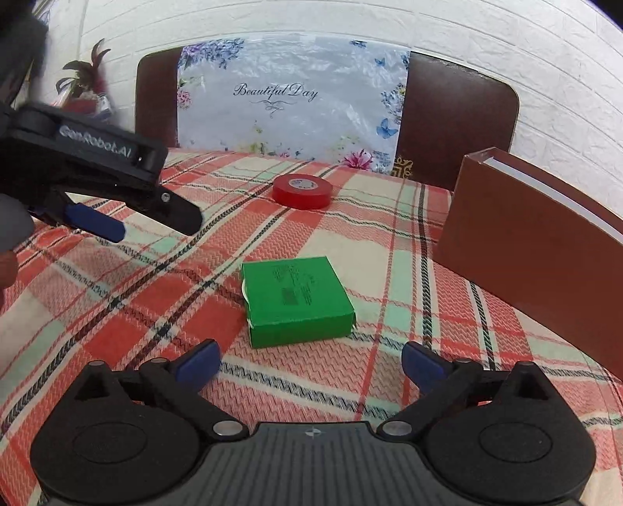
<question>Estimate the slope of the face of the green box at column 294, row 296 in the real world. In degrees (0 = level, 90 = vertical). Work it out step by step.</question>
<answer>Normal (right, down, forward): [0.08, -0.84, -0.53]
Up: [0.11, -0.84, -0.53]
Result: 2 degrees</answer>
